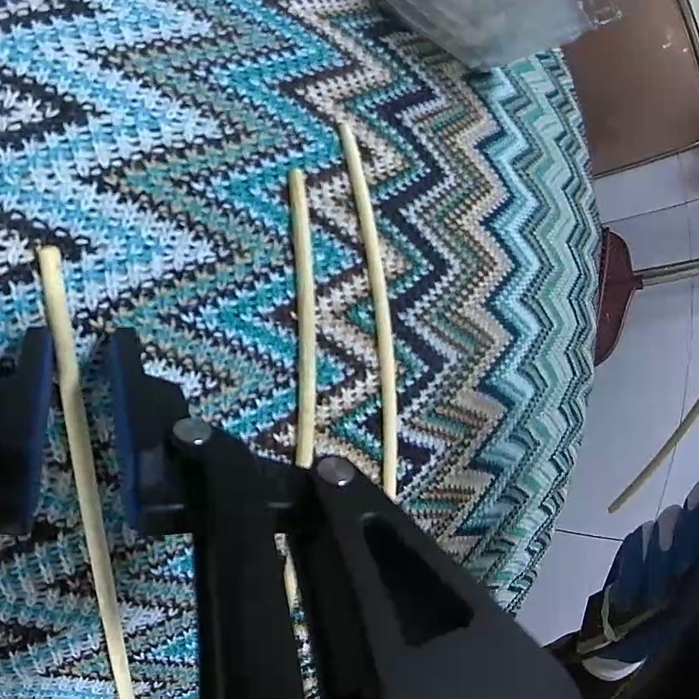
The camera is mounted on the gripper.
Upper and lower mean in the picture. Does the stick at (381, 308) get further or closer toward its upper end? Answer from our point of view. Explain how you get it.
Ends: upper (342, 120); lower (388, 498)
Axis, lower to upper (right, down, forward): [-0.14, -0.96, -0.23]
Result: closer
